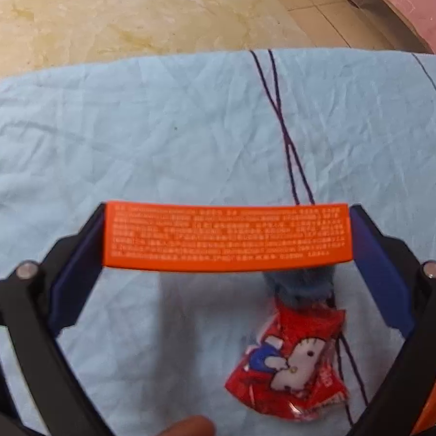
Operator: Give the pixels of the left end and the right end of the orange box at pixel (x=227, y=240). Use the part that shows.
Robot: (x=104, y=233) and (x=351, y=234)
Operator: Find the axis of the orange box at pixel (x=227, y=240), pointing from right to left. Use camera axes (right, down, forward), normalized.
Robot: [-1.00, -0.02, -0.09]
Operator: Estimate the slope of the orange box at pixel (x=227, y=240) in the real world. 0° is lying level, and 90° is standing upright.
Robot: 1°
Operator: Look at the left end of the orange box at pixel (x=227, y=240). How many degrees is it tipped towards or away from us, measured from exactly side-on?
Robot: 8° towards
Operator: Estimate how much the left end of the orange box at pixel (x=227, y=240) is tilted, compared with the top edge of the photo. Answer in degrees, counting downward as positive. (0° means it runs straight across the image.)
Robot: 0
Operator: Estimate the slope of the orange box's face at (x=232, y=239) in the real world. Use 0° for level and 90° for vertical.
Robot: 3°
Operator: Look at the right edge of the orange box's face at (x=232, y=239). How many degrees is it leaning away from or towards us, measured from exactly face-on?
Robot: 8° away
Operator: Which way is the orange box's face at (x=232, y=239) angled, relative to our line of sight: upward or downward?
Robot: Up
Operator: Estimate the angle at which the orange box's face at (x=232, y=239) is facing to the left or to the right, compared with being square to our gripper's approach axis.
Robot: 9° right
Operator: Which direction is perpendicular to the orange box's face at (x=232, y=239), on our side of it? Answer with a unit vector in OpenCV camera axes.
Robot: [0.09, -0.22, -0.97]
